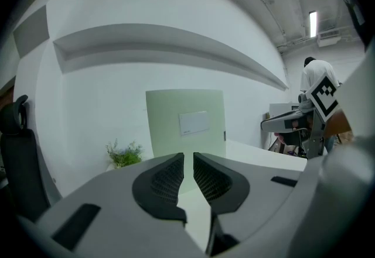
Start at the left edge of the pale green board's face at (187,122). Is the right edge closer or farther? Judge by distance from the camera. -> Farther.
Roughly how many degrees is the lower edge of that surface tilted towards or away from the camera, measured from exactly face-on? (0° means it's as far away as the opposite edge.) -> 7 degrees away.
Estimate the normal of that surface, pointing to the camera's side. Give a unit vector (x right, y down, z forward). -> [0.40, 0.18, -0.90]
